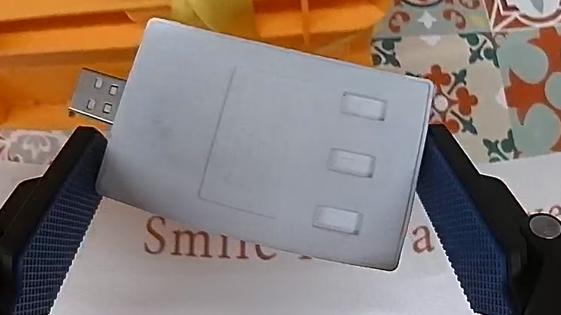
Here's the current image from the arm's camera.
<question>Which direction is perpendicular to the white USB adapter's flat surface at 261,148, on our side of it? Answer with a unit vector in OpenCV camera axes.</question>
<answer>(-0.02, -0.01, -1.00)</answer>
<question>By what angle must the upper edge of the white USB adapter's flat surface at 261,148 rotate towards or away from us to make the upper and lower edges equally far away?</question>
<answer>turn it towards us by 2°</answer>
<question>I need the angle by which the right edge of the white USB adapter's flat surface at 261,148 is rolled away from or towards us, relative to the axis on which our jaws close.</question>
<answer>towards by 4°</answer>
